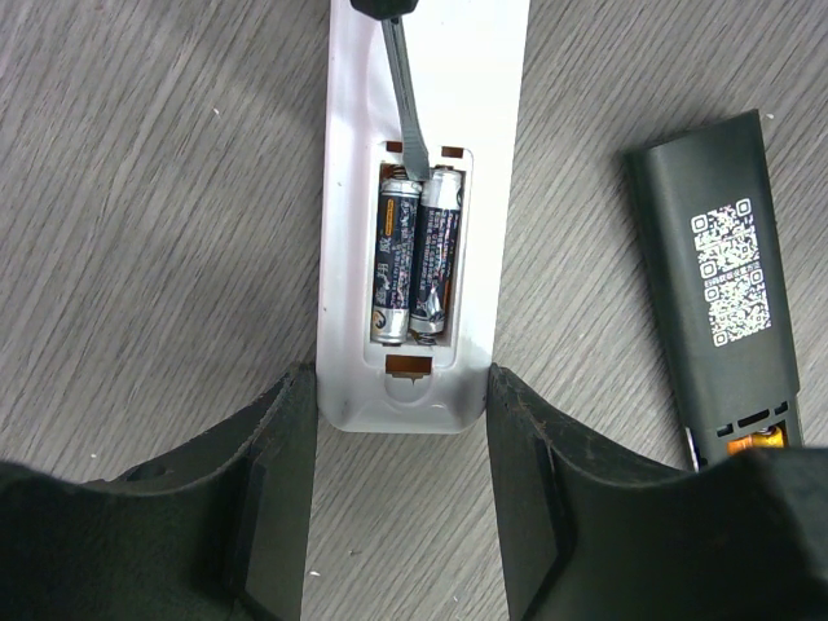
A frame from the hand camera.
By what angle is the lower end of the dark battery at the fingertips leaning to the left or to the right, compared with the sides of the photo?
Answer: 7 deg left.
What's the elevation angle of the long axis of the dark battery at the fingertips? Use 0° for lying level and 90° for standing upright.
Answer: 2 deg.
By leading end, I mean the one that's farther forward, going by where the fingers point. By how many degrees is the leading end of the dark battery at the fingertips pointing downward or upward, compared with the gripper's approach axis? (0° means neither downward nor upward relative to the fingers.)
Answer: 53 deg up.
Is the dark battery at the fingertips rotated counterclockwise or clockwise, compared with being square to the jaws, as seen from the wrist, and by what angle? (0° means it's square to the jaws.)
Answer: 8 deg CW.
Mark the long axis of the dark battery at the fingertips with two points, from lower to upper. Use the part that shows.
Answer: <424, 343> and <445, 169>
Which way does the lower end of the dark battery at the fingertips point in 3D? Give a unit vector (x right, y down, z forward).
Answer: [-0.11, 0.97, 0.22]
